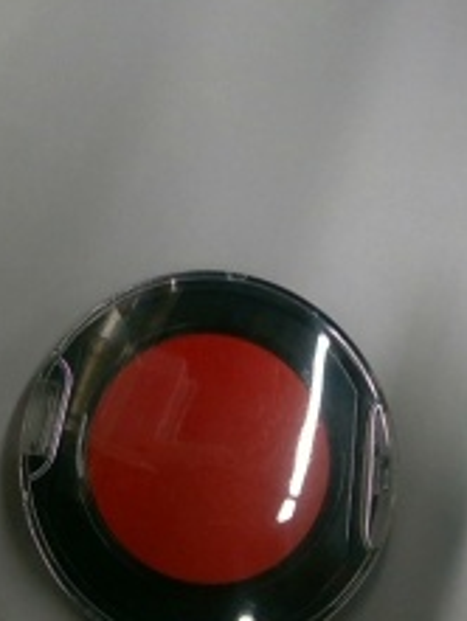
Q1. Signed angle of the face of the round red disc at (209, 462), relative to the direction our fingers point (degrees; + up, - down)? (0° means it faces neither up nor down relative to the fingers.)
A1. 38

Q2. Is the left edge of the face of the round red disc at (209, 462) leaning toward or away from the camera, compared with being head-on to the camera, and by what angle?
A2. toward the camera by 5 deg

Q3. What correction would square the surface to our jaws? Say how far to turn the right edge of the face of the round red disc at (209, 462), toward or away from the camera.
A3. turn it toward the camera by 4 deg

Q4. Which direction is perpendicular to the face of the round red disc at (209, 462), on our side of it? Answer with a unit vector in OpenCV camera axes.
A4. x=0.13, y=-0.30, z=-0.94

